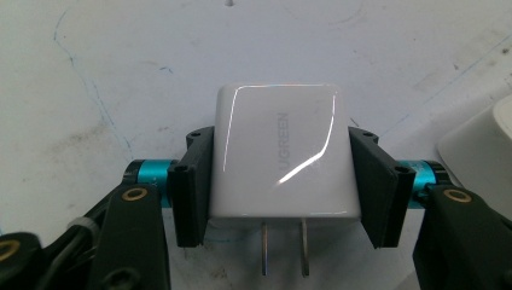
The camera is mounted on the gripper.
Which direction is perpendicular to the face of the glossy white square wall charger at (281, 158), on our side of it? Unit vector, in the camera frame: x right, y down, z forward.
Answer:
[-0.02, -0.36, -0.93]
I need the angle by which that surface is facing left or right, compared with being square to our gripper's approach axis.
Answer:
1 degree left
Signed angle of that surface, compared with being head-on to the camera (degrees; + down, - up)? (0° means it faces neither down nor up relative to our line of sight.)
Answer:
-18
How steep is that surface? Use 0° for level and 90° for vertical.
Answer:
3 degrees
